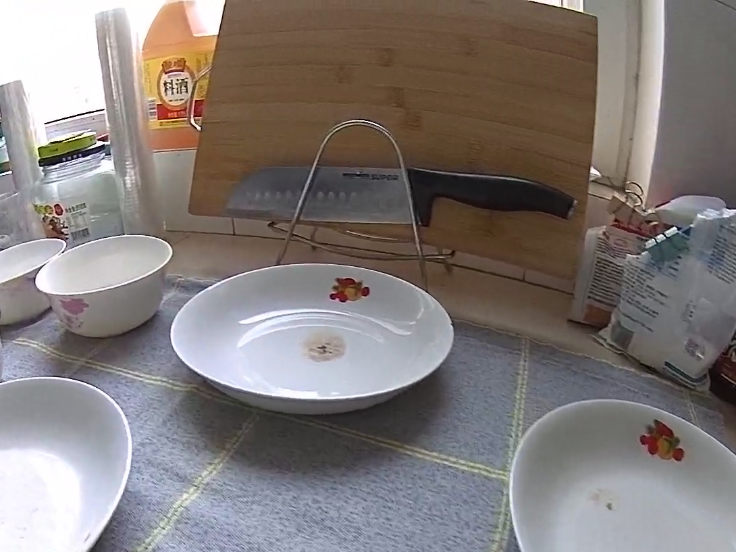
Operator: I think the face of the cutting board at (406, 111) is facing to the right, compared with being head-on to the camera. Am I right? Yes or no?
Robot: no
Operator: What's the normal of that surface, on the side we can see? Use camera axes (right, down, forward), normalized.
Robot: (-0.26, -0.02, -0.97)
